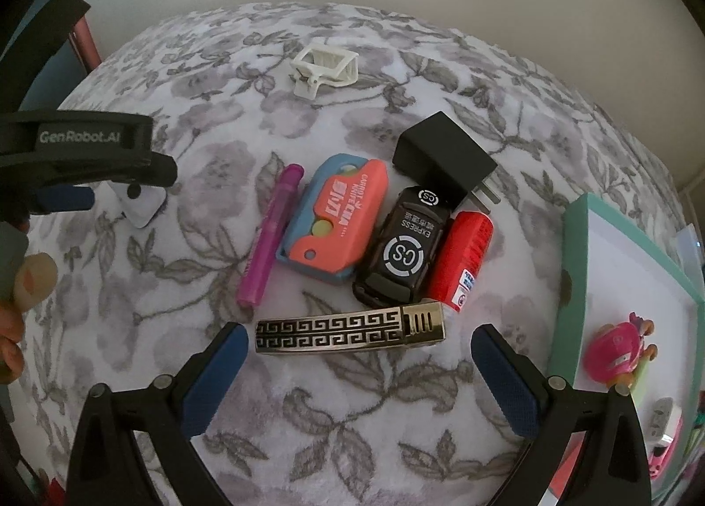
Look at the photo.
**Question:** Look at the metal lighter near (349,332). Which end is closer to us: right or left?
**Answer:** the right end

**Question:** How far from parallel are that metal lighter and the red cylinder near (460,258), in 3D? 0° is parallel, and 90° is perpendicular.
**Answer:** 56°

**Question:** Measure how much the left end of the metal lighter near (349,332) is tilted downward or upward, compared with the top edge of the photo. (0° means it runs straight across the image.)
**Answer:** 6° downward

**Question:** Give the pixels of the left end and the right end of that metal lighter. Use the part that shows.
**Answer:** (254,339) and (444,318)

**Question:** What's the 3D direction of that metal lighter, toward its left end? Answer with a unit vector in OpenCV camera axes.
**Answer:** (-0.97, 0.17, 0.19)

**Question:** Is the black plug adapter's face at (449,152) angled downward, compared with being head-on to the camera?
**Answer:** no

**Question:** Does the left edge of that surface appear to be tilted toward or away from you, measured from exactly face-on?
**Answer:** toward me

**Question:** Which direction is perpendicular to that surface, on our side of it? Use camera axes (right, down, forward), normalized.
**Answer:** (0.09, -0.27, -0.96)

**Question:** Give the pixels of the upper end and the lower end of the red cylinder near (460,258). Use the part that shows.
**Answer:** (478,211) and (440,304)

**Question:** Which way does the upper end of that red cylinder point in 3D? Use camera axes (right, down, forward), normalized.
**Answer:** (0.49, -0.83, 0.26)

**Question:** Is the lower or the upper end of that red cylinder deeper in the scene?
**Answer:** the upper end

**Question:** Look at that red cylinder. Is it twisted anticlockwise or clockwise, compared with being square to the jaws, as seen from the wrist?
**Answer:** clockwise

